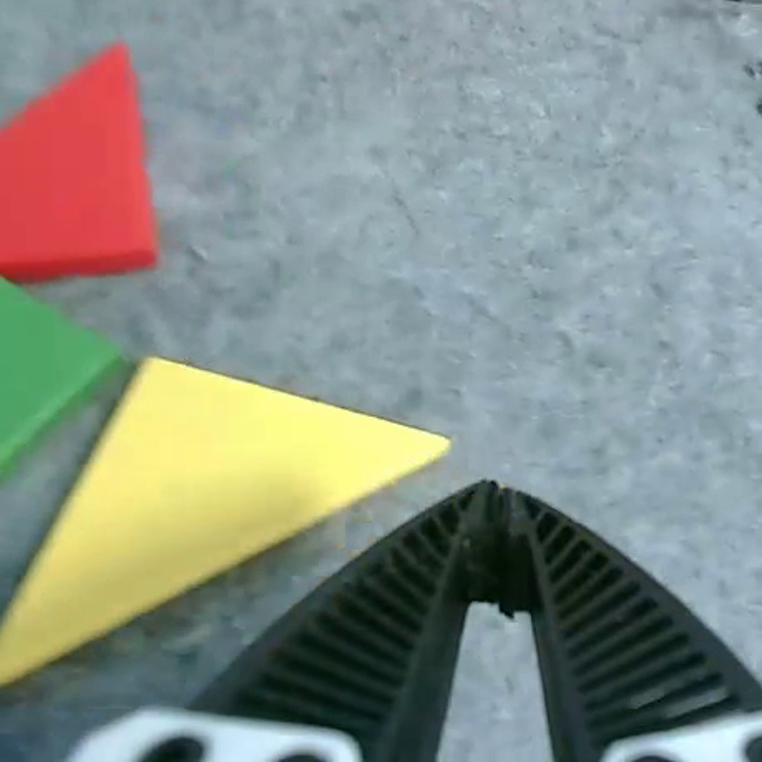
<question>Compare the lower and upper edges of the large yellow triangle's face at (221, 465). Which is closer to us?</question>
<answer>Lower</answer>
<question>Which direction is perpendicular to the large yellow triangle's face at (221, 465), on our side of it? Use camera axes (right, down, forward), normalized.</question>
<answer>[-0.03, -0.25, -0.97]</answer>
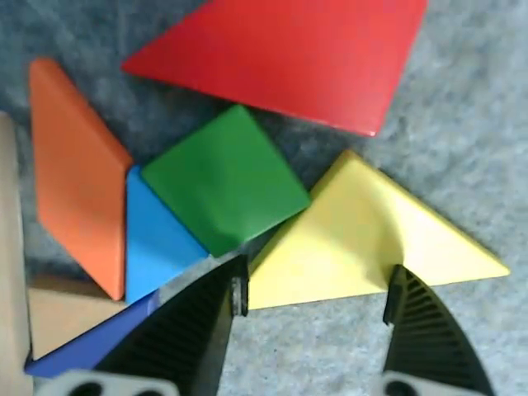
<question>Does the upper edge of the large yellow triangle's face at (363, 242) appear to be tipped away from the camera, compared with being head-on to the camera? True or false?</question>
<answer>False</answer>
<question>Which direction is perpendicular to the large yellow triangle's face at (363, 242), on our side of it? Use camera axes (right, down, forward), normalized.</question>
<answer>[-0.02, 0.41, -0.91]</answer>
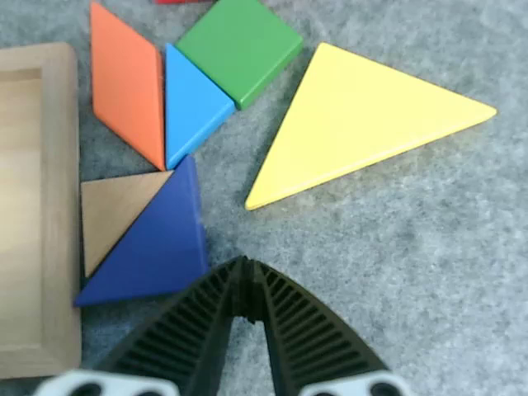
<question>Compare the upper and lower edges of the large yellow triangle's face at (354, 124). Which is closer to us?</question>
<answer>Lower</answer>
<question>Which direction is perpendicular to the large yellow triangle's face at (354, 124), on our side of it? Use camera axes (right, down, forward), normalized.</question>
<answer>[-0.10, -0.18, -0.98]</answer>
